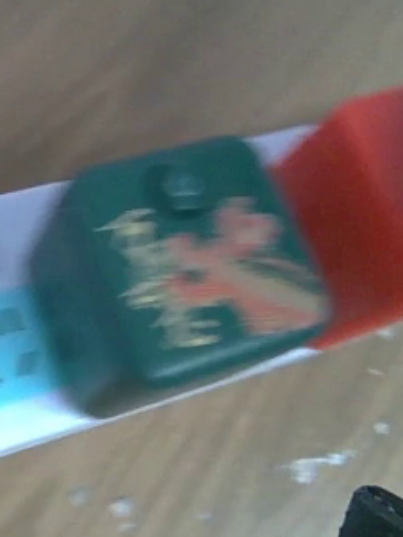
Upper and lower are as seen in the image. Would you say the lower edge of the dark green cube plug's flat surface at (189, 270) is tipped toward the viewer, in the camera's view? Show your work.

Normal (right, down, forward): (0.40, -0.34, -0.85)
Result: yes

